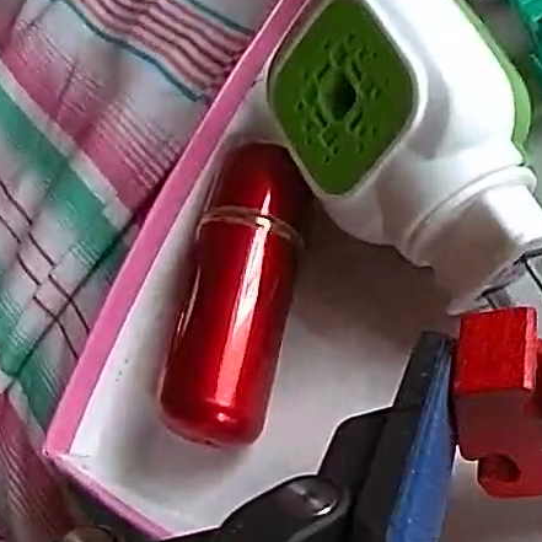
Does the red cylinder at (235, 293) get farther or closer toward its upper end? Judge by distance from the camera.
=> farther
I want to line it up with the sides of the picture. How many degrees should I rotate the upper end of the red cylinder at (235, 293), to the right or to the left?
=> turn it 12 deg to the left
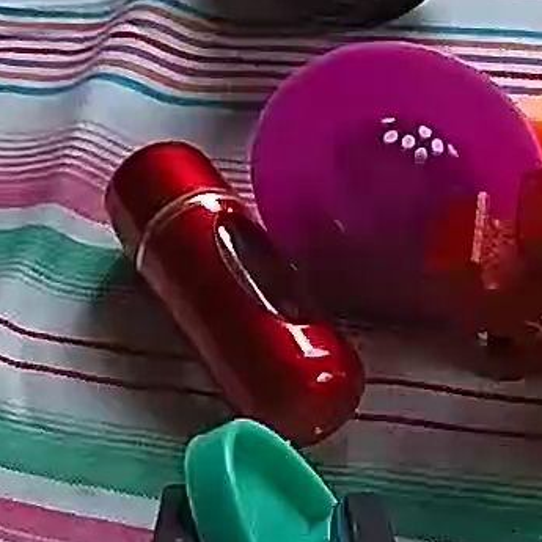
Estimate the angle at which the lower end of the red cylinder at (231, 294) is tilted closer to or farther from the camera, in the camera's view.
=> 30 deg closer to the camera
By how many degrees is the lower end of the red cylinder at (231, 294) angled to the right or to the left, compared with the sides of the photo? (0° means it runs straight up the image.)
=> 36 deg to the right
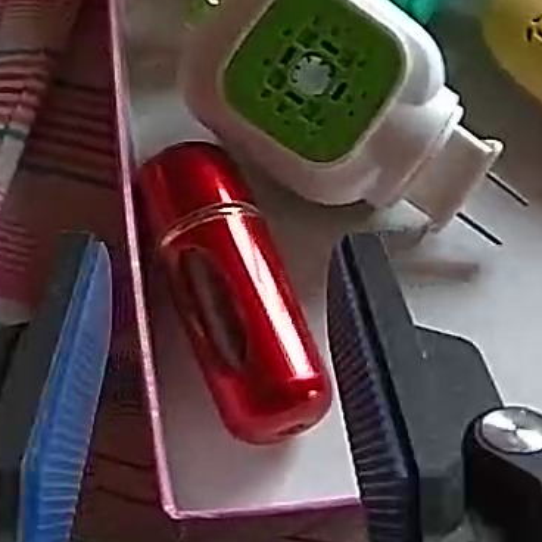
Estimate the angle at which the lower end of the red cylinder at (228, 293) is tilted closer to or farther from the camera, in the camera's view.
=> 22 deg closer to the camera
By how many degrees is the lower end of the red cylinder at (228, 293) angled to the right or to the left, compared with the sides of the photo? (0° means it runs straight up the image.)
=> 23 deg to the right
